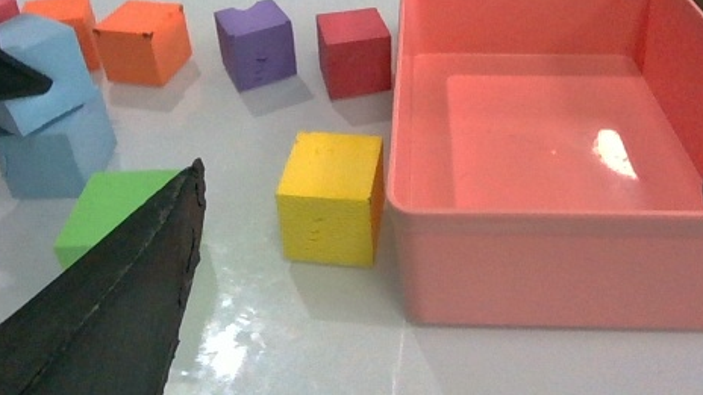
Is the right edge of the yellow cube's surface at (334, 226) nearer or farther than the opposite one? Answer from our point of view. Nearer.
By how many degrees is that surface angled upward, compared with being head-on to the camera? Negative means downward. -50
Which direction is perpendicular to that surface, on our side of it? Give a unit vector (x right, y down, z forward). (-0.13, 0.73, -0.67)
